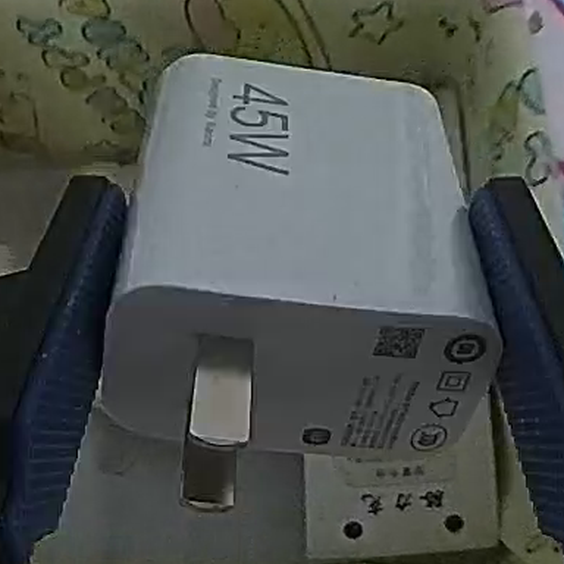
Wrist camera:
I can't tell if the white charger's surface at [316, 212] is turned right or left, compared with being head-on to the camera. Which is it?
right
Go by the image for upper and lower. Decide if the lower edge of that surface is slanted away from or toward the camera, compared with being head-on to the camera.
toward the camera
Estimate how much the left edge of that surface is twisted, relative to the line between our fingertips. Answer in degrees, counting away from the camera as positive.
-9
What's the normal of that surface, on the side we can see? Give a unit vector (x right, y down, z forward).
x=0.14, y=-0.68, z=-0.72
